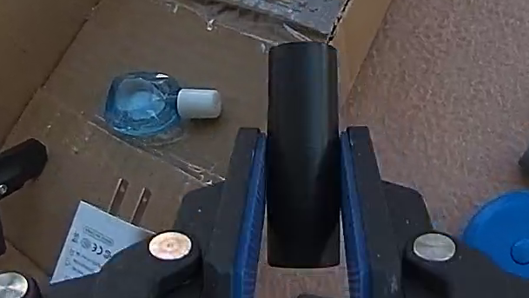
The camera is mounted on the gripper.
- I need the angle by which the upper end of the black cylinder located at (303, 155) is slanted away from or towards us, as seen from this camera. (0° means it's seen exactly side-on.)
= 0 degrees
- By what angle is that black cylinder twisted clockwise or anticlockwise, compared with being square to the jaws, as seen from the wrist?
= 1 degree anticlockwise
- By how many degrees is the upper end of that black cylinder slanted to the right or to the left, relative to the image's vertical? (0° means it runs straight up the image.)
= 1 degree to the left
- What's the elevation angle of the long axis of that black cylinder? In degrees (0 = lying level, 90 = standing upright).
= 18 degrees
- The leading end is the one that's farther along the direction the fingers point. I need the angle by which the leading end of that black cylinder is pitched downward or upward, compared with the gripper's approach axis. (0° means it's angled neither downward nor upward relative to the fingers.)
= 59 degrees upward
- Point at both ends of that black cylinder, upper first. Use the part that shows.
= (301, 41) and (305, 268)
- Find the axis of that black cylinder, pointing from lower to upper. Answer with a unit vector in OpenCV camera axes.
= x=-0.01, y=-1.00, z=0.01
